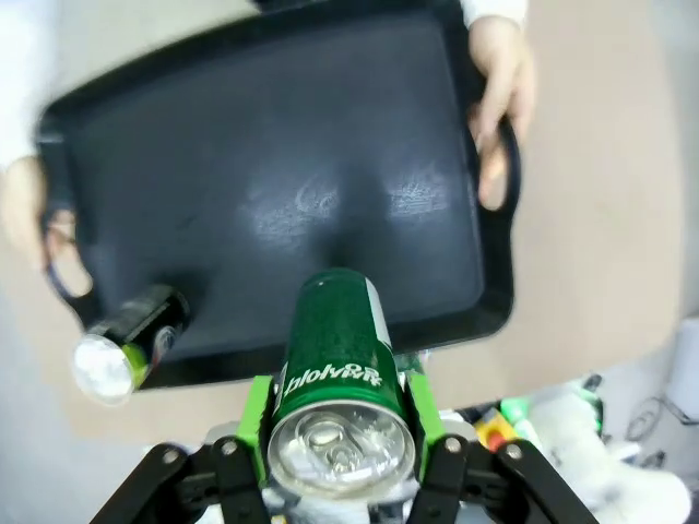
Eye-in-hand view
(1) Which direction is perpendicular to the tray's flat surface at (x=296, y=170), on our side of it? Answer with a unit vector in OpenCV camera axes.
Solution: (-0.01, 0.22, -0.98)
